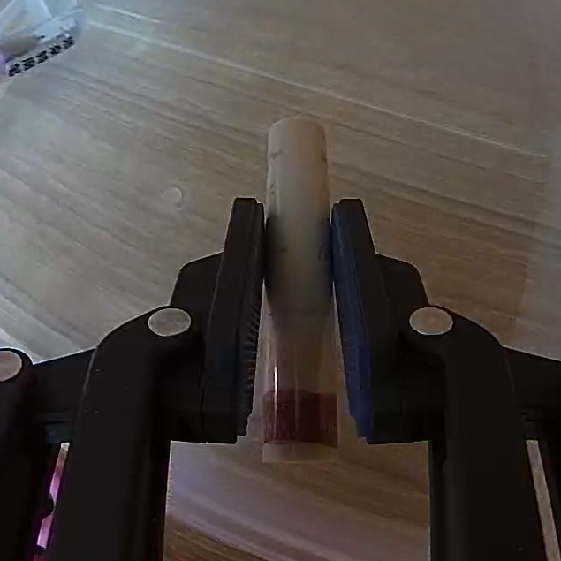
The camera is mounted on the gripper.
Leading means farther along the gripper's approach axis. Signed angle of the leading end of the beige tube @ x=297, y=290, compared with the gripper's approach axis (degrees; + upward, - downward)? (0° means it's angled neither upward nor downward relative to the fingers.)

33

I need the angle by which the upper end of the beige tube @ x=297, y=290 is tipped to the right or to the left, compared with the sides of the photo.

1 deg left

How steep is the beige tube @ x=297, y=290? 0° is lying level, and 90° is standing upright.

4 deg

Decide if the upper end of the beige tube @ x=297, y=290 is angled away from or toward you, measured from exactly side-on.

away

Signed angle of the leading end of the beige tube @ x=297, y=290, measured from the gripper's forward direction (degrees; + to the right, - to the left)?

-1

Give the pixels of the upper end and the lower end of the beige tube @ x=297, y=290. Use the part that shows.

x=293, y=116 and x=301, y=462

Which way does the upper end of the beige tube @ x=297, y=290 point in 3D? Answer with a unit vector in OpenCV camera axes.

[-0.01, -0.93, 0.37]

